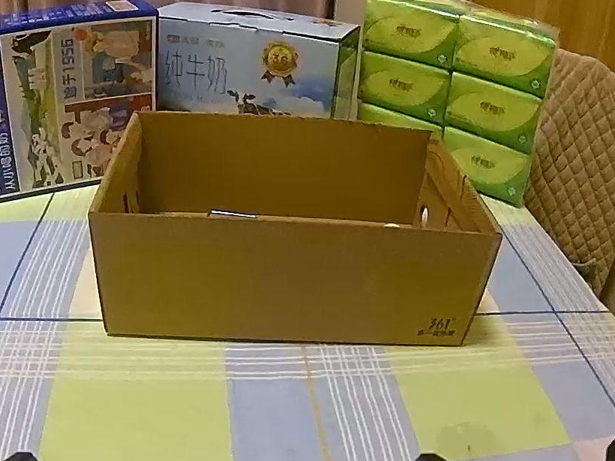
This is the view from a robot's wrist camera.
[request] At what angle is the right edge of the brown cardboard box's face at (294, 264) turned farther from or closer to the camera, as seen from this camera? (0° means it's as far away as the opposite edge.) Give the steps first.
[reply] Normal (right, down, forward): x=0.09, y=0.56, z=-0.82
Result: Farther from the camera by 5 degrees.
